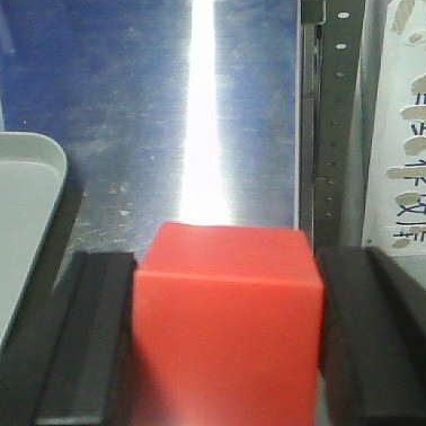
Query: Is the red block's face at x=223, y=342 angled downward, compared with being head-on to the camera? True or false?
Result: True
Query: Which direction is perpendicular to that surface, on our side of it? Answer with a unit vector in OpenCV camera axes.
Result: (-0.03, 0.26, -0.97)
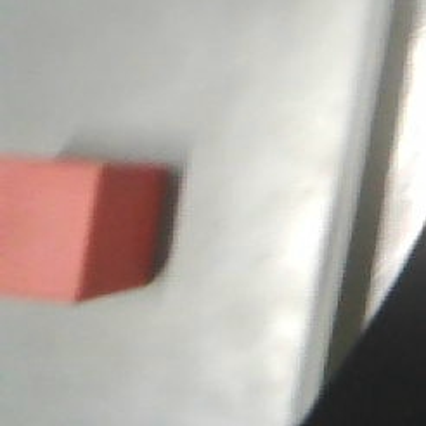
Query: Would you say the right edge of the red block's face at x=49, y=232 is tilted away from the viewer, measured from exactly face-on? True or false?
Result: False
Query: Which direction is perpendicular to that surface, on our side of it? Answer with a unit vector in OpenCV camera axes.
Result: (-0.39, 0.02, -0.92)
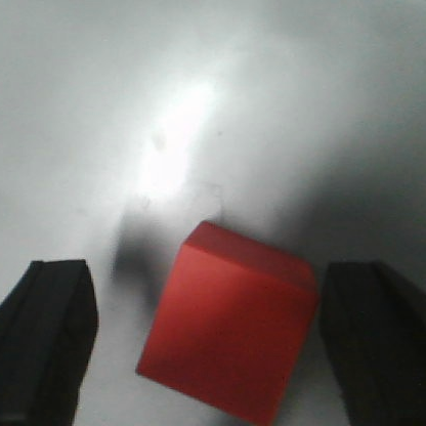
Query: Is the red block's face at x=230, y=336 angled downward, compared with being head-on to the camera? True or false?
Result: True
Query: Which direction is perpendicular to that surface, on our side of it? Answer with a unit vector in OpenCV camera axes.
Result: (-0.15, 0.08, -0.99)
